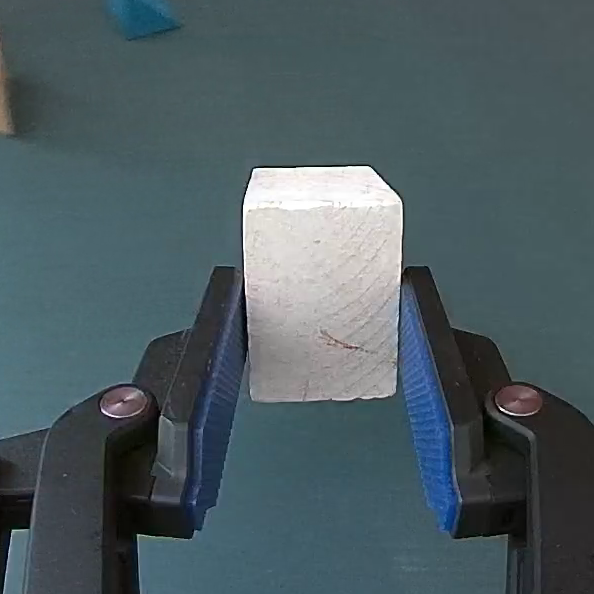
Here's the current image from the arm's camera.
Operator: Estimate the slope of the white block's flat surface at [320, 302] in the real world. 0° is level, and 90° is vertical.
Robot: 51 degrees
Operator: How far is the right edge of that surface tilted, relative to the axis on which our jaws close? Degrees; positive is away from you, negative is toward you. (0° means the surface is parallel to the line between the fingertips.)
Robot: 3
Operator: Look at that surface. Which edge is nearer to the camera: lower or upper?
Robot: The upper edge
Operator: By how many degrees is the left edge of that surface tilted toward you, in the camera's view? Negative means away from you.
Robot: 3
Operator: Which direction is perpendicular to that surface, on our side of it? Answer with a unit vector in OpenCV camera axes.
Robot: [0.01, 0.37, -0.93]
